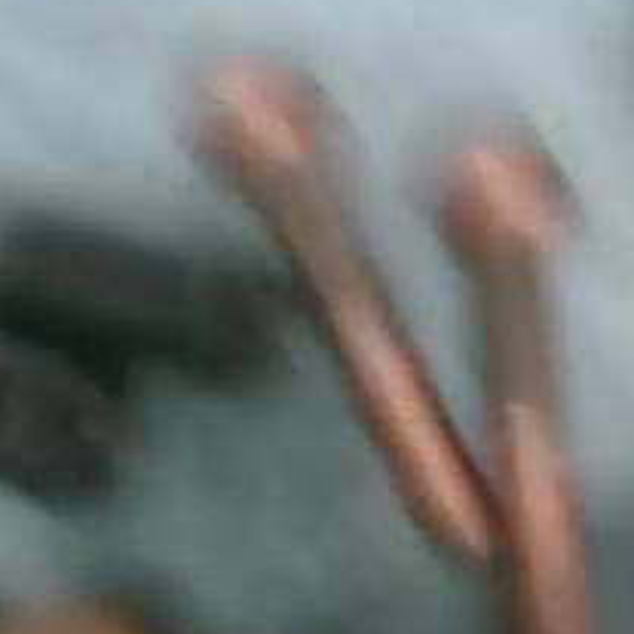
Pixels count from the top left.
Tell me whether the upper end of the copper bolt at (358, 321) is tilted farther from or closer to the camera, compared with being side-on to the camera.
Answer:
farther
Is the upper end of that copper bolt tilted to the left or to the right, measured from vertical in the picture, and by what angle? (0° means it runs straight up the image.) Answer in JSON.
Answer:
{"direction": "left", "degrees": 28}
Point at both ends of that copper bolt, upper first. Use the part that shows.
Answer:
(224, 63) and (482, 558)
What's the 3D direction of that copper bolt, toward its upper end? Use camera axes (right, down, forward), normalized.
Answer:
(-0.35, -0.78, 0.52)
